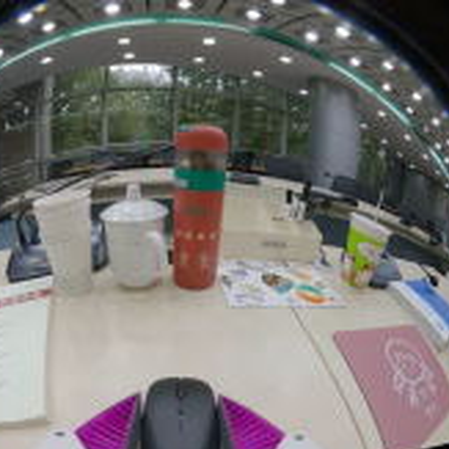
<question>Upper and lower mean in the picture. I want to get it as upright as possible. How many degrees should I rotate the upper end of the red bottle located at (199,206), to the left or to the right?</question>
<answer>0 degrees</answer>
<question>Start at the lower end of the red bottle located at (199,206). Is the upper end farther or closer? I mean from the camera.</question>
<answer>closer</answer>
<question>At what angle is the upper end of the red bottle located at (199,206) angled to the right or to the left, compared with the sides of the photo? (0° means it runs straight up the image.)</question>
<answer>4 degrees to the right</answer>
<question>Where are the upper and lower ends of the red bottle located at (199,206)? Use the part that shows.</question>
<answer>(204,125) and (193,288)</answer>
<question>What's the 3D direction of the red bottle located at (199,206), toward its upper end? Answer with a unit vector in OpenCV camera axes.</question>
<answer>(0.12, -0.96, -0.24)</answer>
